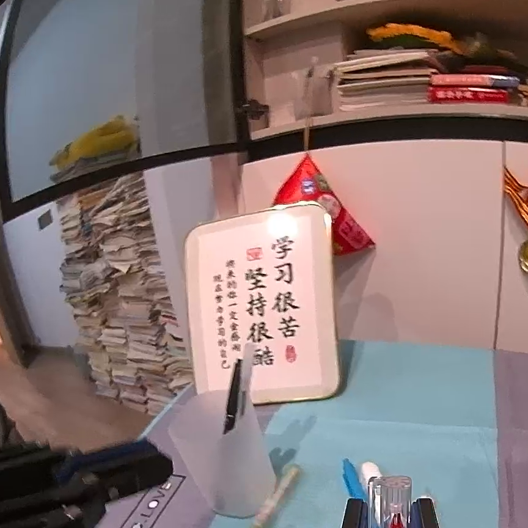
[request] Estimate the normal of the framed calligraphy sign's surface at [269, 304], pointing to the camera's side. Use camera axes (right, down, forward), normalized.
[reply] (-0.30, -0.18, -0.94)
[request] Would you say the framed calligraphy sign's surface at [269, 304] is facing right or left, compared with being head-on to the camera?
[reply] left
